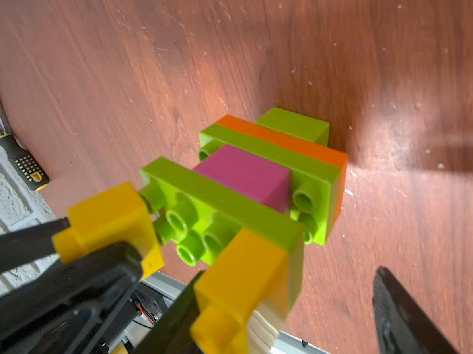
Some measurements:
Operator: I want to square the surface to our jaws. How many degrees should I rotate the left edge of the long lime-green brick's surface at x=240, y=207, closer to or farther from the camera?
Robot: turn it 2° farther from the camera
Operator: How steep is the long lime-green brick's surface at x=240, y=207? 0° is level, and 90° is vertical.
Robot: 88°
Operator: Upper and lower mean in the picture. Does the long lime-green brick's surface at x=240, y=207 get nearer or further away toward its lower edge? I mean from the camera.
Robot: nearer
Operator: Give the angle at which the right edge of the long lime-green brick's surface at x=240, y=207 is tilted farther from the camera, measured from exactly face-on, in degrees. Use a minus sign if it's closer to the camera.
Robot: -7
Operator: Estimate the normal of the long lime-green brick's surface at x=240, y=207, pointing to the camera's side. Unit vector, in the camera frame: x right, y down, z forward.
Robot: [-0.09, -0.74, -0.66]
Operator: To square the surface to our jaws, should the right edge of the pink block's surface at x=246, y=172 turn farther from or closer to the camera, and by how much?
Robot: turn it 1° closer to the camera
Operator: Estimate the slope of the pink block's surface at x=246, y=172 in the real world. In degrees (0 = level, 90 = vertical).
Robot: 86°
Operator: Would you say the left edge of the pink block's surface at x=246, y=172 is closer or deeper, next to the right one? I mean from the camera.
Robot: deeper
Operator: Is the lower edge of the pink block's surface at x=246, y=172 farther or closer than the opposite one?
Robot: closer
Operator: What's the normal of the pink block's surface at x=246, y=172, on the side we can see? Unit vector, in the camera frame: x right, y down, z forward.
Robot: [-0.12, -0.72, -0.69]
